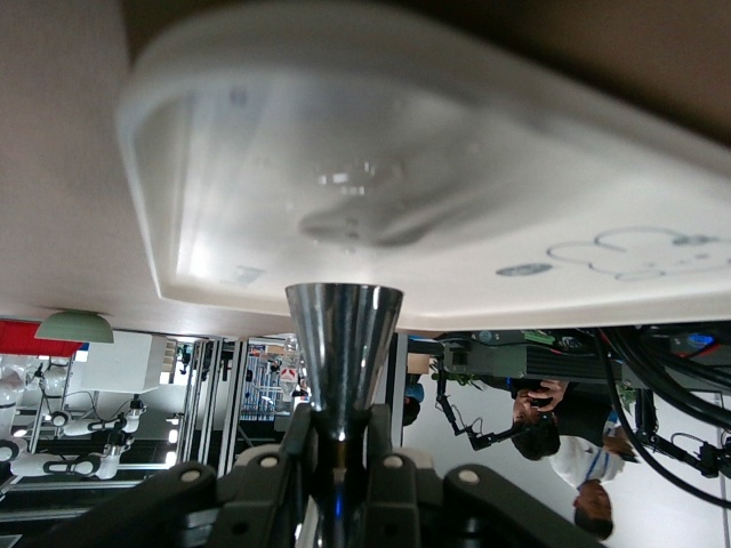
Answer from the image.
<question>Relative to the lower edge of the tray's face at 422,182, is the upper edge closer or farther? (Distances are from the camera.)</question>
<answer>closer</answer>
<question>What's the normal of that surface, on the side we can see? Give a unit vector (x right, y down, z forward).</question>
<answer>x=-0.08, y=0.98, z=-0.19</answer>
